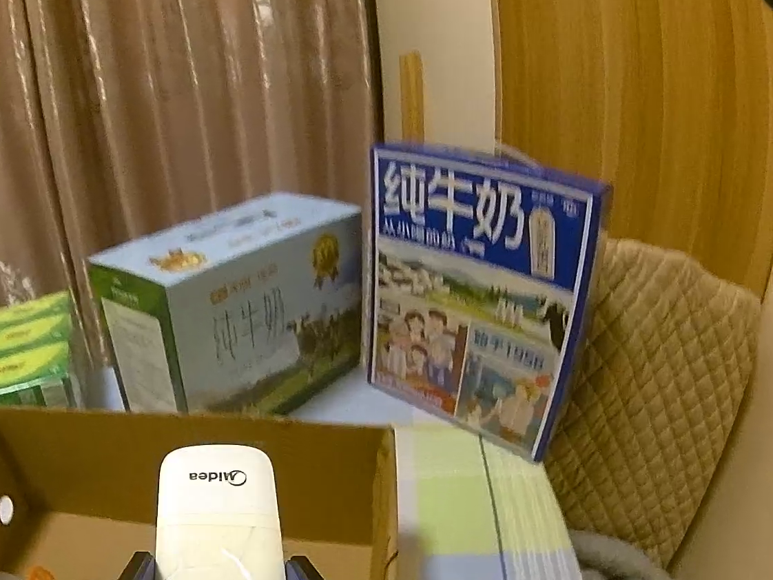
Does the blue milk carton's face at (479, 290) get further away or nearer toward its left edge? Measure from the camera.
further away
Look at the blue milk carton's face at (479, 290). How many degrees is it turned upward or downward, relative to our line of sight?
18° down
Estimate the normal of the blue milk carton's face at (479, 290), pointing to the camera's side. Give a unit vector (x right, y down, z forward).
(-0.53, 0.30, -0.79)
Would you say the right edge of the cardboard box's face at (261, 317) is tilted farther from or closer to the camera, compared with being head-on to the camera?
farther
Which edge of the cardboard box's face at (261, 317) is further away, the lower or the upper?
lower
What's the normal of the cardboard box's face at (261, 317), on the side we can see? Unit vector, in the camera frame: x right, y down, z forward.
(0.85, 0.24, -0.47)
